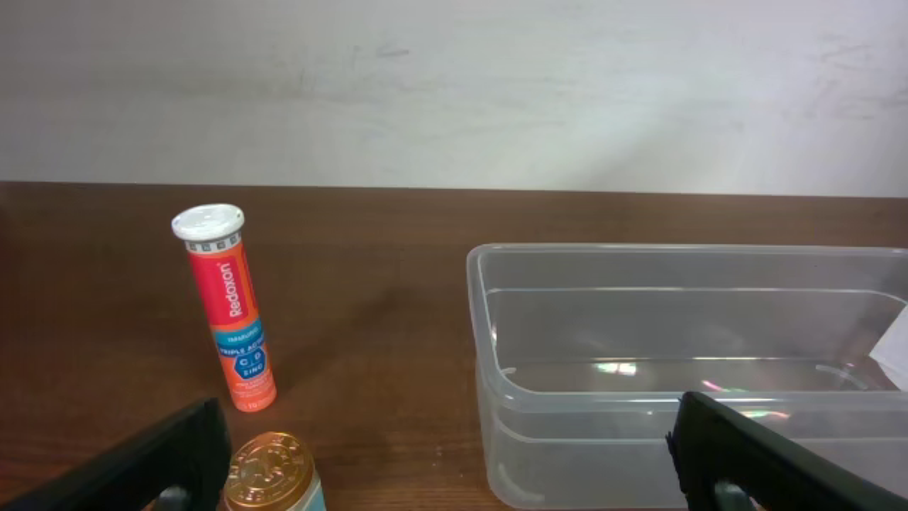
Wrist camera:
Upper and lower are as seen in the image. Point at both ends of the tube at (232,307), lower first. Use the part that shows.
(257,410) and (206,204)
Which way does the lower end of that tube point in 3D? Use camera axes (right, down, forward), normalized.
(-0.07, 0.84, 0.54)
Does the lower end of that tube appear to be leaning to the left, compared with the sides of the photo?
No
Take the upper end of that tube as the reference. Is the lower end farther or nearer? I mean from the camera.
Farther
